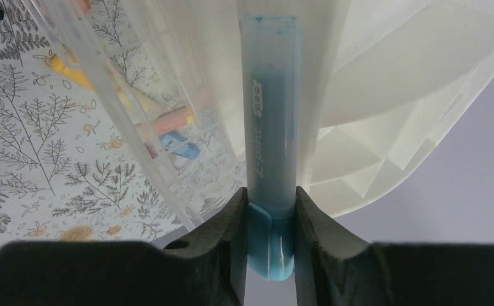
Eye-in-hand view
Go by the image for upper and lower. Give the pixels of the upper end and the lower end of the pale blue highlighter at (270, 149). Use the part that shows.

(268, 16) and (272, 280)

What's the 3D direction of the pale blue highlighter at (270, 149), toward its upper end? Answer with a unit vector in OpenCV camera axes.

[-0.04, -0.93, -0.36]

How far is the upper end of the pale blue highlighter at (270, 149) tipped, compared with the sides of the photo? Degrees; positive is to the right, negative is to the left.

-1

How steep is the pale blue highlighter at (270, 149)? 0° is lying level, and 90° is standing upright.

25°

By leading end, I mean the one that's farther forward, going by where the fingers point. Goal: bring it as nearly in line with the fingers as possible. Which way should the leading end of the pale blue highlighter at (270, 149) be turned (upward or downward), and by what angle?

turn it 62° down

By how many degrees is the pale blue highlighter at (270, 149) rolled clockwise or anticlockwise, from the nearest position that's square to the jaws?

0°

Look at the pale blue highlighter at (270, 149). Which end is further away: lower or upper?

lower

